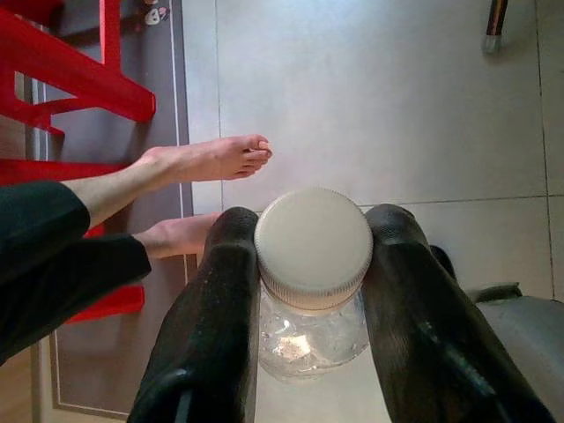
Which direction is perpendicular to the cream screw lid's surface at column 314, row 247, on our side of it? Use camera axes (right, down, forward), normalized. (-0.05, -0.50, -0.86)
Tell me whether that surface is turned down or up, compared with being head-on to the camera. Up
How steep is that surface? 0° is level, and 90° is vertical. 33 degrees
